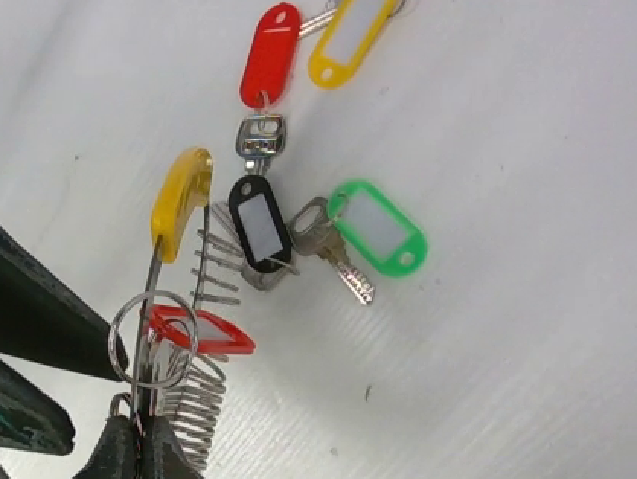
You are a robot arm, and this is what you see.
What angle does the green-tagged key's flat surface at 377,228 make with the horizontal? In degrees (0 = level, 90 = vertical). 0°
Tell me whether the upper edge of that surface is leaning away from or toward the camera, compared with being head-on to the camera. away from the camera
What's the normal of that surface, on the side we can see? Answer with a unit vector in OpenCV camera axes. [-0.30, -0.21, -0.93]
